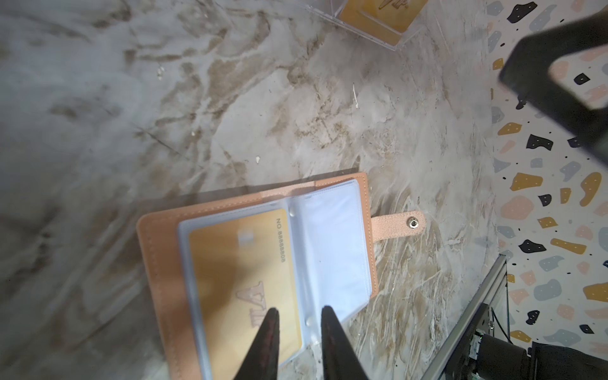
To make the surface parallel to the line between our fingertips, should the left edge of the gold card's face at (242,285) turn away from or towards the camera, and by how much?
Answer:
turn it 37 degrees away from the camera
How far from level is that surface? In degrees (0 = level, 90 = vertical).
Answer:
1 degree
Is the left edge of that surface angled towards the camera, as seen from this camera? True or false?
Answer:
true
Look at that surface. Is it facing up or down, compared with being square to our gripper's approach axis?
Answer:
up
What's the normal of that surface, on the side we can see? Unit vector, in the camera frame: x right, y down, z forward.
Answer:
x=0.61, y=-0.03, z=-0.79
